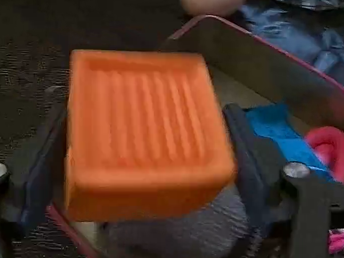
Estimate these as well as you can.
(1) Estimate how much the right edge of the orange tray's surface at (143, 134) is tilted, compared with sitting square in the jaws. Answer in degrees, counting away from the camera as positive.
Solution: 5
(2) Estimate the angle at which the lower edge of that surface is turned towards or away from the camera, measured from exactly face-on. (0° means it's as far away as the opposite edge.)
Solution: 28° towards the camera
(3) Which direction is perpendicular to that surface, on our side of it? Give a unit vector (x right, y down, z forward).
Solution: [0.17, -0.49, -0.85]
